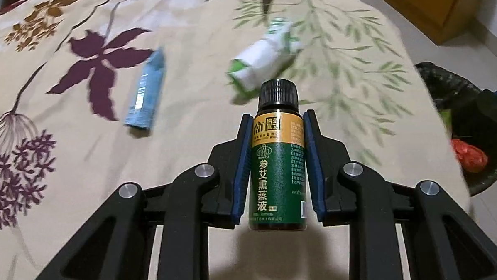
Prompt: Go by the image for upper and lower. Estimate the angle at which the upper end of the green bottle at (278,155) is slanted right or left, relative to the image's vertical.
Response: right by 2°

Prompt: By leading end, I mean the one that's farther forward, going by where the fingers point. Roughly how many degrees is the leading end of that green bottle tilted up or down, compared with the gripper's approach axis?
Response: up by 37°

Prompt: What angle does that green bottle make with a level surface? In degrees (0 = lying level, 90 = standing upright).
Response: 9°

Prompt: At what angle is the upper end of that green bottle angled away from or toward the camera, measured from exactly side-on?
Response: away by 17°

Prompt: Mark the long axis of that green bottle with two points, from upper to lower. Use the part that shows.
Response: (280,78) and (276,230)

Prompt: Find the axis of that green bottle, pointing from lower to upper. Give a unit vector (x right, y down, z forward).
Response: [0.08, -0.94, 0.32]

